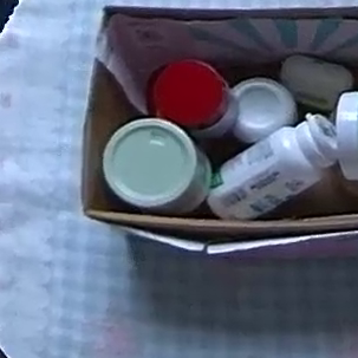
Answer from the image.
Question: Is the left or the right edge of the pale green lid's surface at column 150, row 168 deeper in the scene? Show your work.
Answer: Normal (right, down, forward): x=-0.25, y=-0.24, z=-0.94
Result: left

